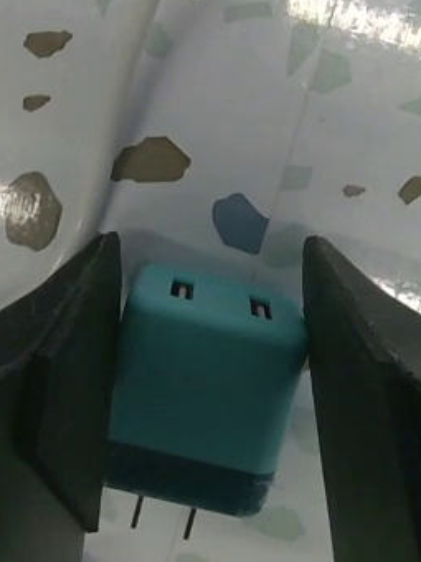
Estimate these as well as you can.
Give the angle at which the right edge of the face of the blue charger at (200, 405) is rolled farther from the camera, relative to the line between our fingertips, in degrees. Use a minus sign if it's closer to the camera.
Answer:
2
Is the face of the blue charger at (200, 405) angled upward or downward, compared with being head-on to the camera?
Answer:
Downward.
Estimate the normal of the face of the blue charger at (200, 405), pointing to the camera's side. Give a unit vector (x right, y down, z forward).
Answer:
[0.03, 0.34, -0.94]
